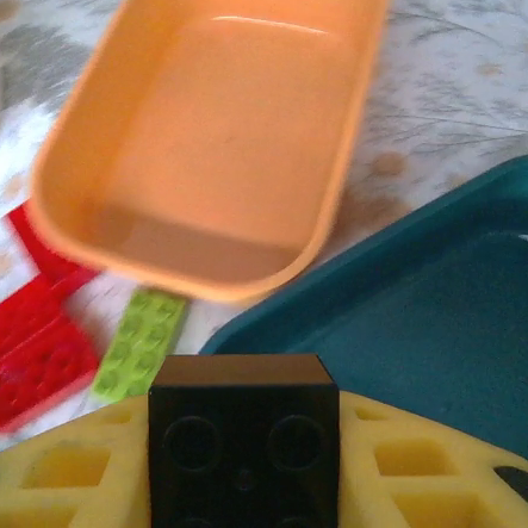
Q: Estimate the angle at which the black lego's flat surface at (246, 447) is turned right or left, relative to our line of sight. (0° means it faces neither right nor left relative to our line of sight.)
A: 1 degree right
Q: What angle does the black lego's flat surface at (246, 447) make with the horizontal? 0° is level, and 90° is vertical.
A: 21 degrees
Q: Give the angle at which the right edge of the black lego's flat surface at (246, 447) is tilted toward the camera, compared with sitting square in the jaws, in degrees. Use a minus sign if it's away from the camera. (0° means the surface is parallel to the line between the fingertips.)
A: 0
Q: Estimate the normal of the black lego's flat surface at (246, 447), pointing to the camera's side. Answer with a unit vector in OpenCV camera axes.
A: x=0.05, y=0.00, z=-1.00
